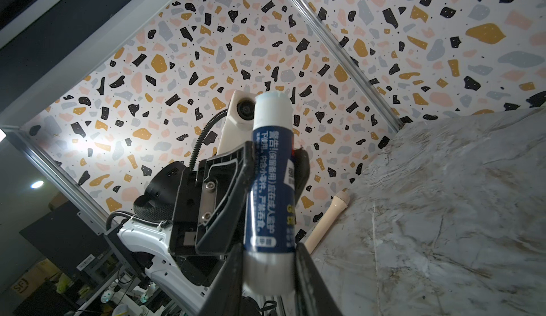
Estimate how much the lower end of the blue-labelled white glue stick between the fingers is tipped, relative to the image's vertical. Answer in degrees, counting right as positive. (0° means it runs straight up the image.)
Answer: -1
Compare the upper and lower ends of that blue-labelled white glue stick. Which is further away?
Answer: The upper end
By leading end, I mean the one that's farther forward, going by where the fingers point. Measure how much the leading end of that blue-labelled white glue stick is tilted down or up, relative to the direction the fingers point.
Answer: 45 degrees up
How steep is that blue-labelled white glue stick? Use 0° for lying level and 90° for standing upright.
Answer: 40 degrees
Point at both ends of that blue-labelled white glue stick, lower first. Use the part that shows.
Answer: (269, 295) and (275, 90)
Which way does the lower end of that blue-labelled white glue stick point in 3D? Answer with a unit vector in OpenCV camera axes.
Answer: [-0.03, 0.97, -0.25]
